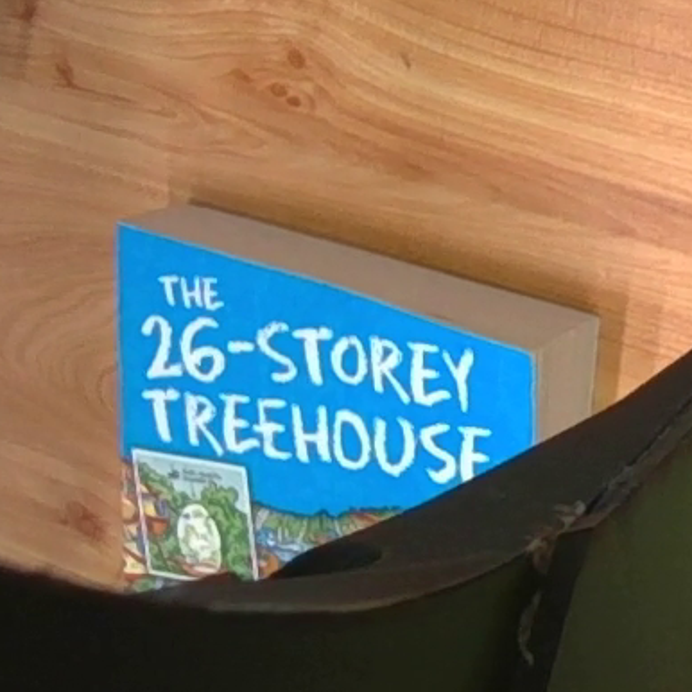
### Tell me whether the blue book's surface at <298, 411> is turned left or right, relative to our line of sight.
left

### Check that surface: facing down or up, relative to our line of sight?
down

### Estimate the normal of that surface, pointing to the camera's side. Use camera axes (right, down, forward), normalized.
[-0.67, 0.30, -0.67]

